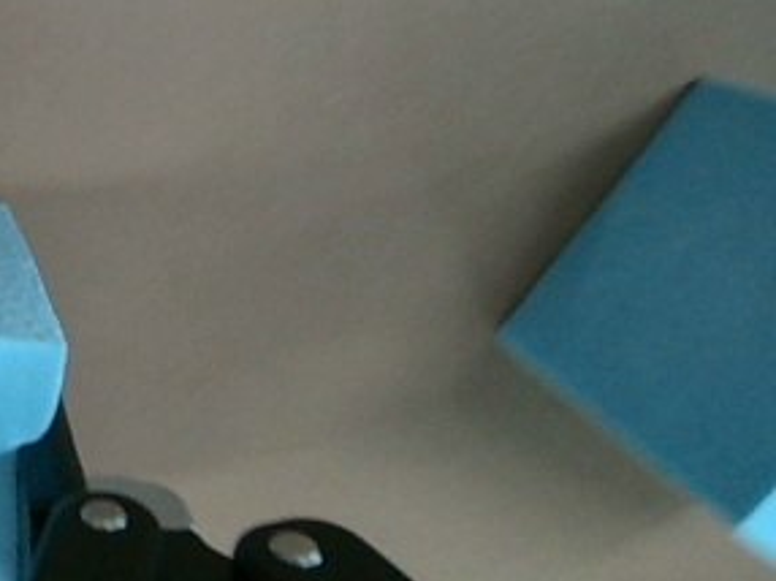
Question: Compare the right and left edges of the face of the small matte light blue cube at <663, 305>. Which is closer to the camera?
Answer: the right edge

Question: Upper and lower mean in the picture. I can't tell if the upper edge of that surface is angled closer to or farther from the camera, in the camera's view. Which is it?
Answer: farther from the camera

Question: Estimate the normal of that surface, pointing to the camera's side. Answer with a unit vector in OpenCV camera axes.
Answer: [-0.70, -0.46, -0.54]

